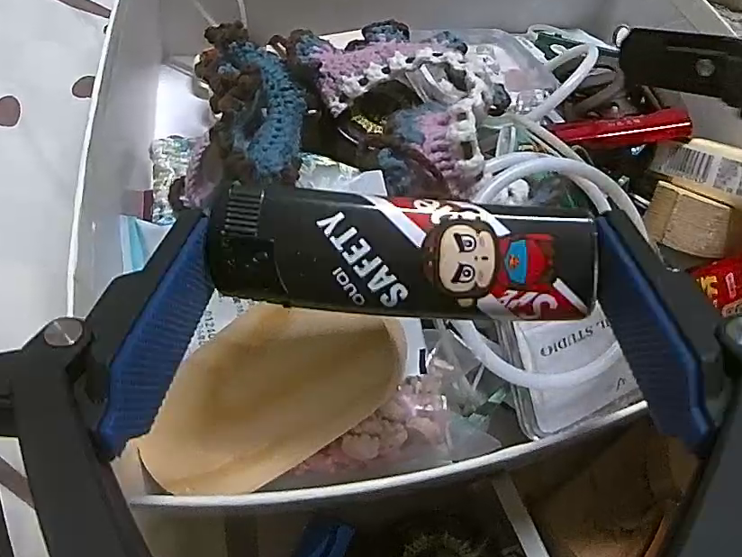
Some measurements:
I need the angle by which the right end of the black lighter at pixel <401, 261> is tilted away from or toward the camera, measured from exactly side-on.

0°.

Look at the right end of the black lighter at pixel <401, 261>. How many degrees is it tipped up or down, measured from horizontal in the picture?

4° down.

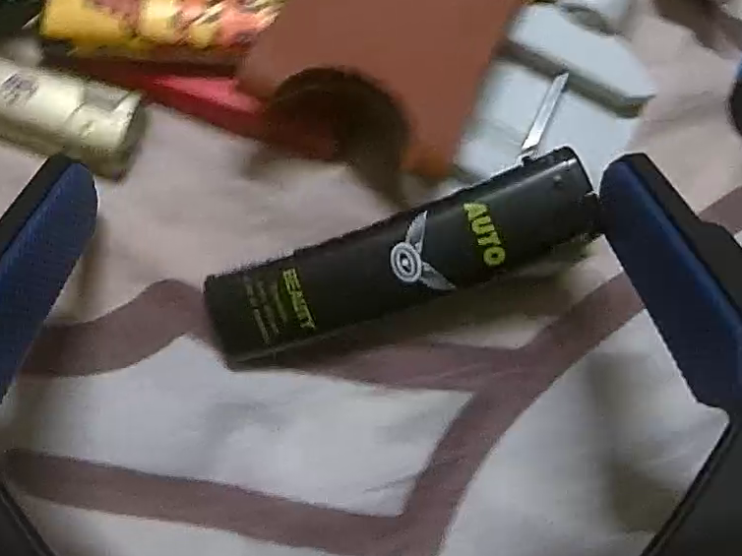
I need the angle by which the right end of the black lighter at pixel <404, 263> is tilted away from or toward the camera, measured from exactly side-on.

4° toward the camera.

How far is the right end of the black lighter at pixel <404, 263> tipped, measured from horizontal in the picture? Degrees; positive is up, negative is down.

21

